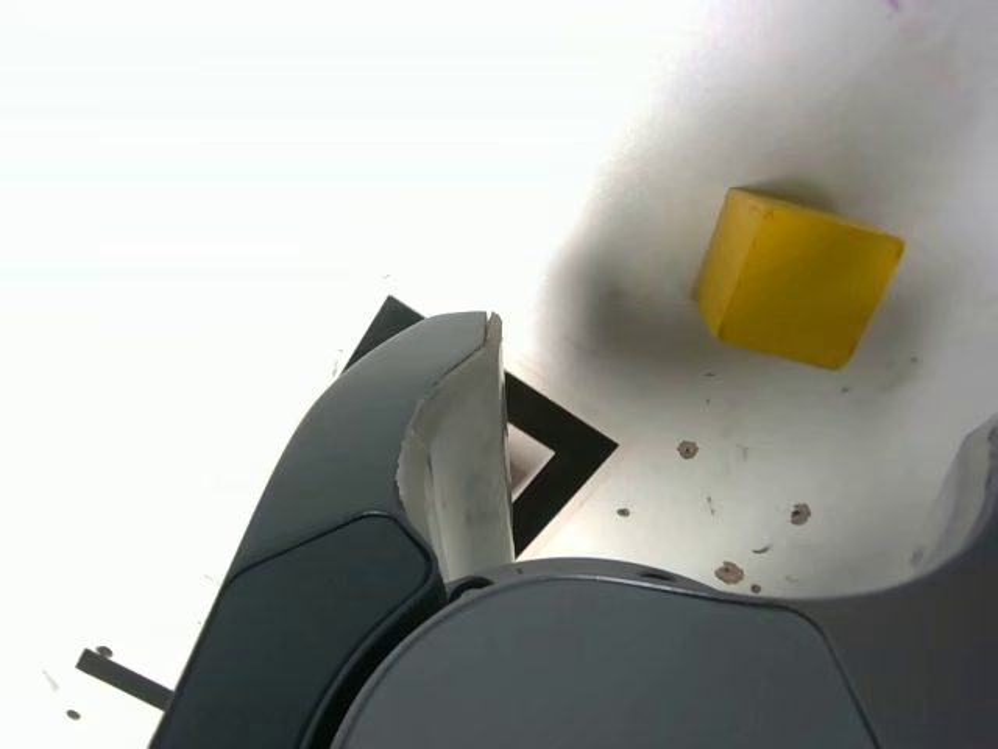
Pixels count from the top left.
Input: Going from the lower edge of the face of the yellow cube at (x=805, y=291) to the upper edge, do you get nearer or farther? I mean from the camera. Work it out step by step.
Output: Normal (right, down, forward): x=-0.12, y=0.44, z=-0.89
Result: nearer
